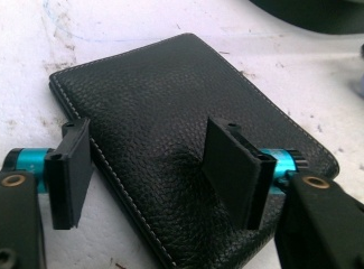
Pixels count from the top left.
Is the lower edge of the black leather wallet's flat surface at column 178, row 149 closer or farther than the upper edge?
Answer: Closer
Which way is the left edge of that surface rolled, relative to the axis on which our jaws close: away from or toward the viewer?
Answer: Toward the viewer
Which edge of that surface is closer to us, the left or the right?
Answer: The left edge
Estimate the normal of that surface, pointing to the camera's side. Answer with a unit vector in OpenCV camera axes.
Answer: x=0.35, y=-0.50, z=-0.79
